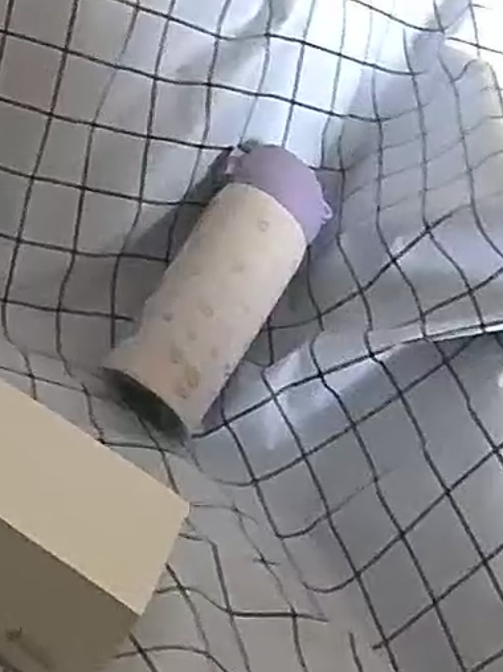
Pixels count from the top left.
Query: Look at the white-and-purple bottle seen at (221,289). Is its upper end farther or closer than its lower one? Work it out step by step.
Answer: Ends: upper (296,158); lower (140,419)
Axis, lower to upper (right, down, forward): x=0.50, y=-0.75, z=0.43
Result: Farther
